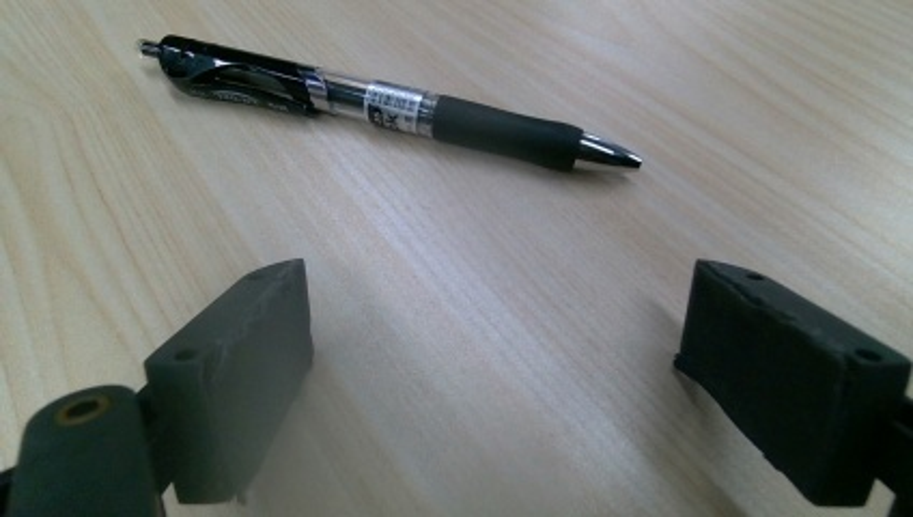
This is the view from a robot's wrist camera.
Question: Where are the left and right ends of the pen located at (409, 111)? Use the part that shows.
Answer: (138, 53) and (640, 162)

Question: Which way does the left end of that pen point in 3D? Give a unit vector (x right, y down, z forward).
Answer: x=-0.96, y=-0.25, z=0.14

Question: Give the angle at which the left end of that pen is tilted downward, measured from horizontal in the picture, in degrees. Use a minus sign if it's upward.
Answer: -12

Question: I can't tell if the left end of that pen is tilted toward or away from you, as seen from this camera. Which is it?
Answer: away from me

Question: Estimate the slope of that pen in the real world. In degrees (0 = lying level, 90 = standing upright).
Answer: 0°

